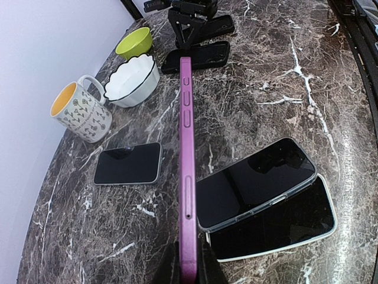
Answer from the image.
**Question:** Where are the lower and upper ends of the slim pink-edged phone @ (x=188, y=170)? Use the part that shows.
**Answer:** (x=188, y=283) and (x=187, y=57)

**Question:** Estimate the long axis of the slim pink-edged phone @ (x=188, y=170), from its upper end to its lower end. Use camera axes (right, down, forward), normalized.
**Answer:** x=0.01, y=0.87, z=-0.50

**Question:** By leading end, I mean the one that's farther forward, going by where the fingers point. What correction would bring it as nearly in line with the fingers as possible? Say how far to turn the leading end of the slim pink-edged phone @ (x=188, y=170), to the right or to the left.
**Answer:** Turn it left by 1°.

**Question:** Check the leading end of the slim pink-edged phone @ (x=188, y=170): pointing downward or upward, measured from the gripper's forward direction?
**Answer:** Up.

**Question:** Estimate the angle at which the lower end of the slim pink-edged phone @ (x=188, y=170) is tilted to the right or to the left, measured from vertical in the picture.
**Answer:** 0°.

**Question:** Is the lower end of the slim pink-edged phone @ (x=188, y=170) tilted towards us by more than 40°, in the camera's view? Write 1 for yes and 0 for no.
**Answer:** 0

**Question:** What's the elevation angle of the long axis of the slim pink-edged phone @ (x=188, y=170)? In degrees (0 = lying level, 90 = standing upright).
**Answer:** 1°.

